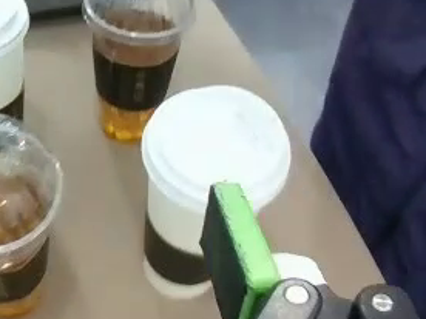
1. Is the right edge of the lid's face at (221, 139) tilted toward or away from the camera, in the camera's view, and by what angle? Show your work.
Normal (right, down, forward): (0.11, -0.58, -0.81)
Result: 8 degrees away
